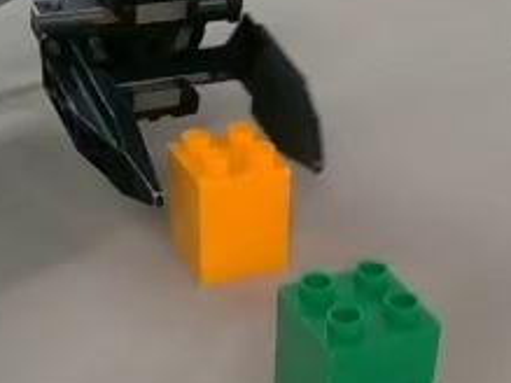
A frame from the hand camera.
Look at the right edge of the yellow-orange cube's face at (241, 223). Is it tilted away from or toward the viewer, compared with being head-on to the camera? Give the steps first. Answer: Normal (right, down, forward): x=0.39, y=0.40, z=-0.83
Result: Away
